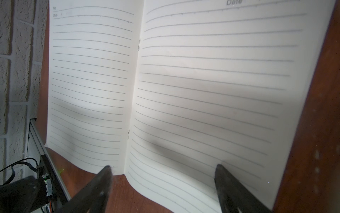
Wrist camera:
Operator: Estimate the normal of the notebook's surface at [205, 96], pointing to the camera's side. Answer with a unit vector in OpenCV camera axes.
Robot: (-0.48, 0.04, -0.88)
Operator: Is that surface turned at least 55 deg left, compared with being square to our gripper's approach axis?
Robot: No
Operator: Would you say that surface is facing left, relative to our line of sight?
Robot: Yes
